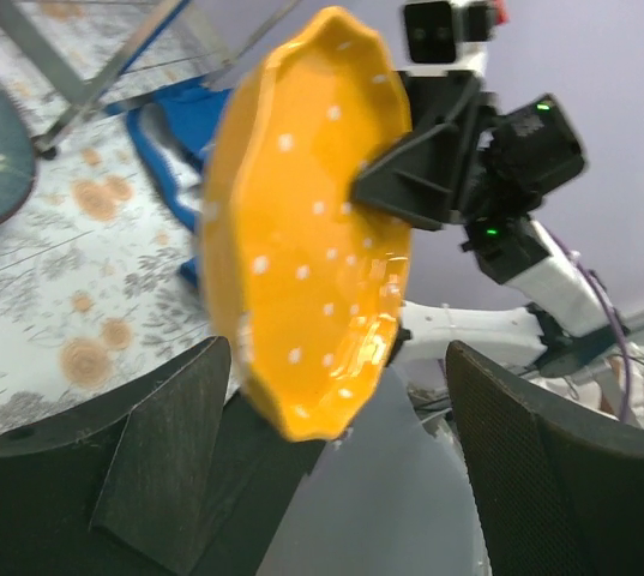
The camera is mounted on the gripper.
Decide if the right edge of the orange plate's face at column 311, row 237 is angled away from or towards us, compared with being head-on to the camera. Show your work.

Normal (right, down, forward): [0.88, 0.12, -0.46]
Result: Away.

